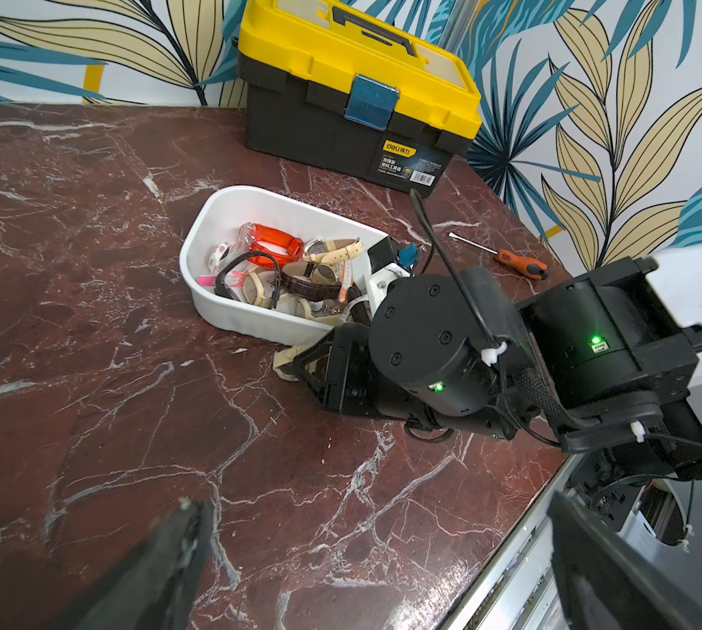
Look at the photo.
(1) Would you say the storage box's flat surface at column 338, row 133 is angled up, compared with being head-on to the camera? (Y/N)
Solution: N
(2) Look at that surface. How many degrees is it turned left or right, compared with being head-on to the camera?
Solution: 0 degrees
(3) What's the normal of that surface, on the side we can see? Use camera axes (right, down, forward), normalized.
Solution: x=0.03, y=0.89, z=-0.45
